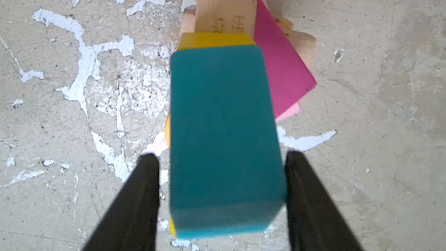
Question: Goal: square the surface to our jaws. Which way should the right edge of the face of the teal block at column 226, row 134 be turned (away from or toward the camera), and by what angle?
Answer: turn it toward the camera by 1°

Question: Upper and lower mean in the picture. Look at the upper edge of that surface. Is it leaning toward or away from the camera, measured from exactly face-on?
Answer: away

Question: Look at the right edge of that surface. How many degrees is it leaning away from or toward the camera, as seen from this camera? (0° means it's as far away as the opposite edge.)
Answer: away by 2°

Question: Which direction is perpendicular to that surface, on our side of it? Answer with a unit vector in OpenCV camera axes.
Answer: x=0.03, y=-0.35, z=-0.94

